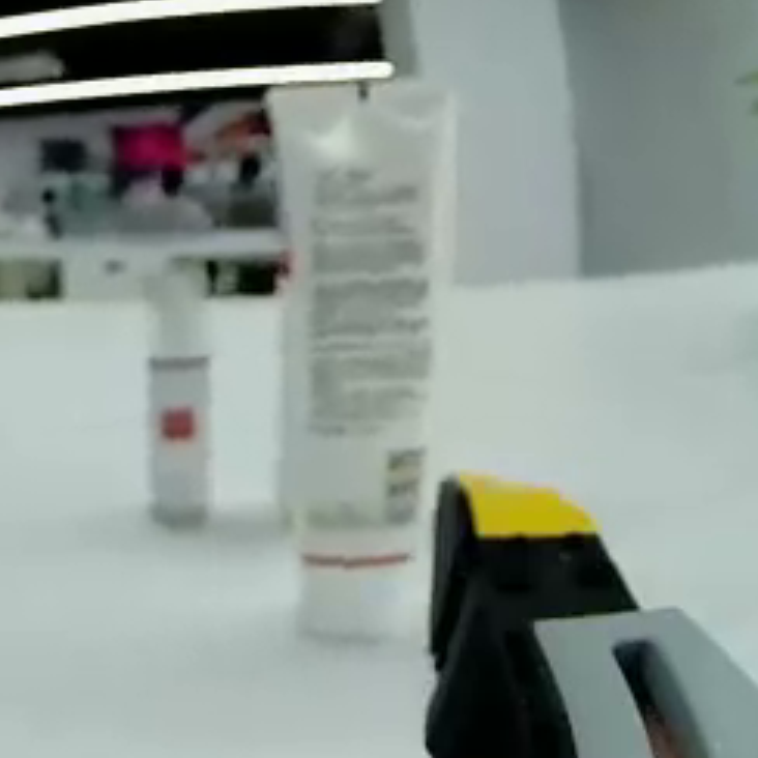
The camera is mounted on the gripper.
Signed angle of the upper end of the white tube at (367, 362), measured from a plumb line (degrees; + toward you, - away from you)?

-3

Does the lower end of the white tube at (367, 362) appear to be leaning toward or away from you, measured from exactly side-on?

Away from me.

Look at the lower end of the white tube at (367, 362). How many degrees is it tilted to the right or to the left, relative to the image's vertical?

To the left by 2 degrees.

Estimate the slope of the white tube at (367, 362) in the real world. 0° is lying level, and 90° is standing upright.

87 degrees.

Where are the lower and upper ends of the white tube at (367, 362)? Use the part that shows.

(337, 636) and (359, 84)

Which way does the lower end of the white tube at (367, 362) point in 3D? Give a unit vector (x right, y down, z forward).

x=-0.02, y=0.98, z=0.21

